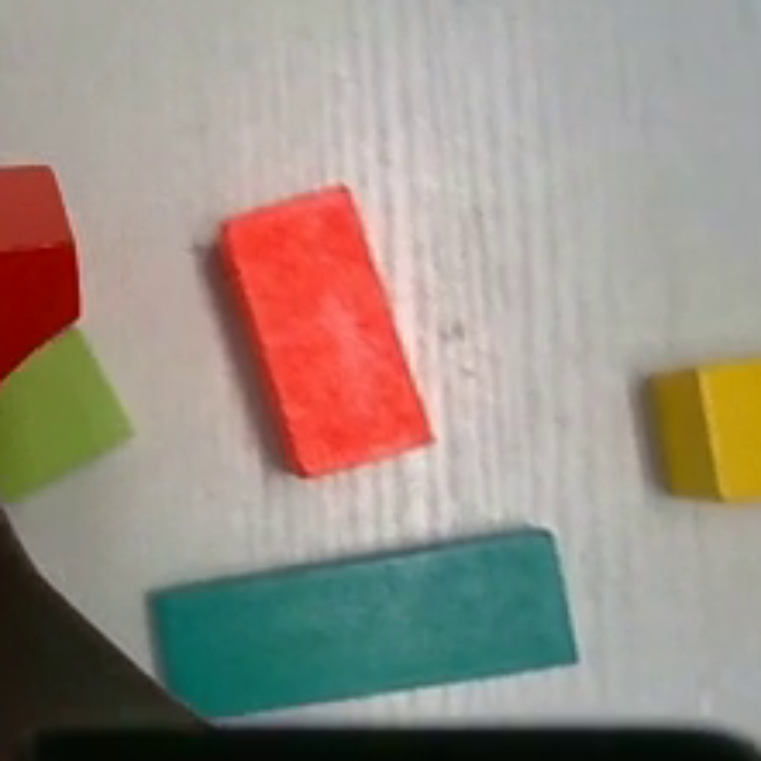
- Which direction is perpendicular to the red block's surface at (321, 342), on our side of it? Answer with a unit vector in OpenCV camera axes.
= (0.14, -0.05, -0.99)
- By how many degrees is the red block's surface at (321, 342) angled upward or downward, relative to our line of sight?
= 4° up
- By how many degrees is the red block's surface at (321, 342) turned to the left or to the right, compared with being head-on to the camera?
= 6° right
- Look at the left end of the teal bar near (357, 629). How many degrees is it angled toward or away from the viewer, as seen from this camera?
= 6° toward
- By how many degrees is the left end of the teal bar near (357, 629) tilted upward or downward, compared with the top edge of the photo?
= 9° down
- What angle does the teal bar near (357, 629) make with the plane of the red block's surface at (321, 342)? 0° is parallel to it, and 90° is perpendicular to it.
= 0°
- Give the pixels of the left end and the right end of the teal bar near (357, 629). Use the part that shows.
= (158, 662) and (568, 594)
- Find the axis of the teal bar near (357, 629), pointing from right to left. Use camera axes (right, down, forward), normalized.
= (-0.97, 0.19, -0.15)
